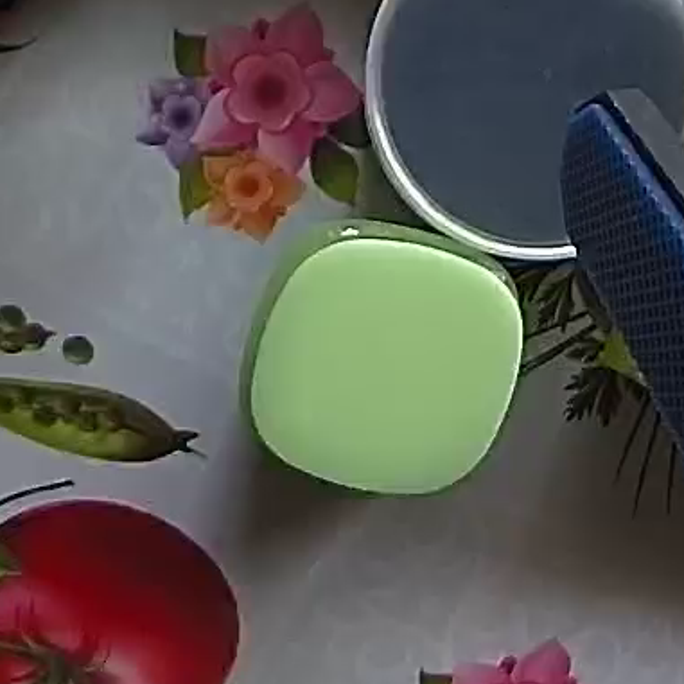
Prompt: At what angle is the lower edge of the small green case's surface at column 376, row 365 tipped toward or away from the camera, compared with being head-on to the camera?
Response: 6 degrees away from the camera

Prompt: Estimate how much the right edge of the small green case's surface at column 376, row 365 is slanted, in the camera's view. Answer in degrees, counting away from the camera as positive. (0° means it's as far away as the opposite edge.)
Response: 2

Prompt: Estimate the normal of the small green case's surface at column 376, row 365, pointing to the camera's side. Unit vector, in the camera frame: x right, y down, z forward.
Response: (0.01, 0.08, -1.00)

